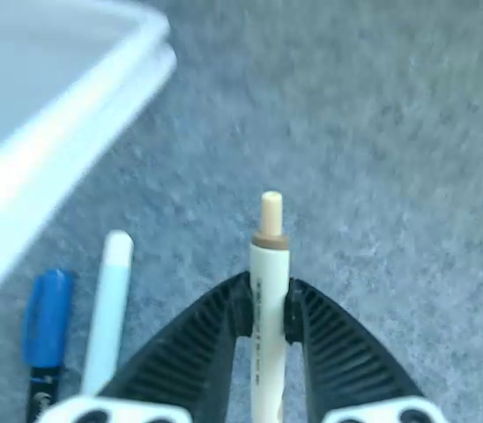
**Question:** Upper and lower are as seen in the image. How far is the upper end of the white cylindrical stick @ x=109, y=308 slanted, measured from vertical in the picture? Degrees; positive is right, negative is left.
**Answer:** 7

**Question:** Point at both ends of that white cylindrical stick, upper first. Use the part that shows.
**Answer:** x=119, y=230 and x=98, y=394

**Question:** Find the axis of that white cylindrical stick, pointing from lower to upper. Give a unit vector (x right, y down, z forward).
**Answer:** x=0.08, y=-0.98, z=0.16

